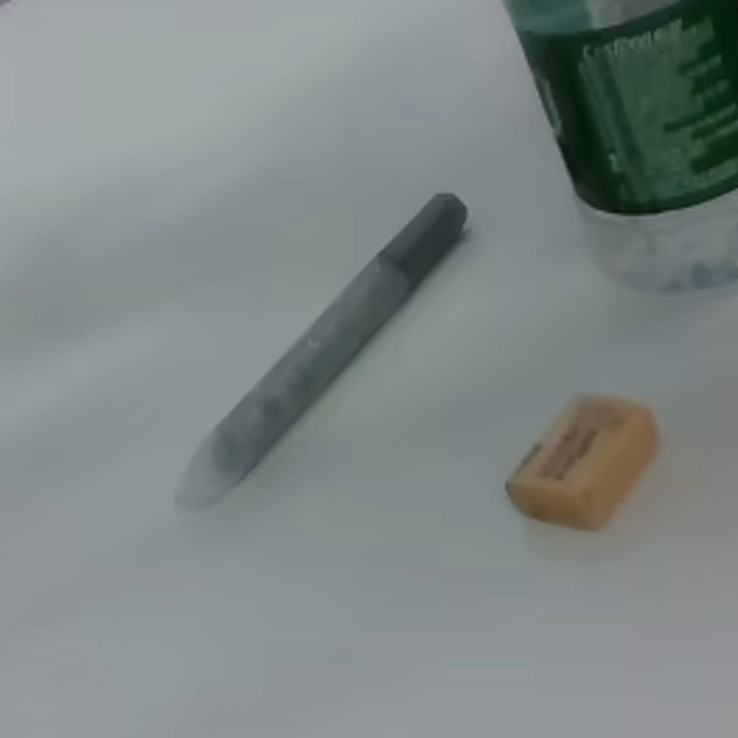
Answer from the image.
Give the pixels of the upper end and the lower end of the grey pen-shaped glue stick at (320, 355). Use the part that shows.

(463, 202) and (178, 507)

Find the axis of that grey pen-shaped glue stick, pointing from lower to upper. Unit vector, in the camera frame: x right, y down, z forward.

(0.59, -0.65, 0.48)

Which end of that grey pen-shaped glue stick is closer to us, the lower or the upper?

Lower

